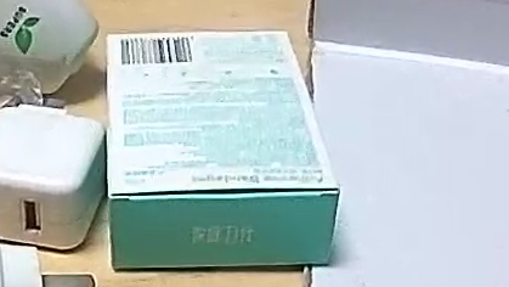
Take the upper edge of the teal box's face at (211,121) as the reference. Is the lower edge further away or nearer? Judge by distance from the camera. nearer
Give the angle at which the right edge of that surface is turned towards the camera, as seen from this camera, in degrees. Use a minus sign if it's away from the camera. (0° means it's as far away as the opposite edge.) -3
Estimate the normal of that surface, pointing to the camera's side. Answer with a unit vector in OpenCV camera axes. (0.06, -0.82, -0.57)
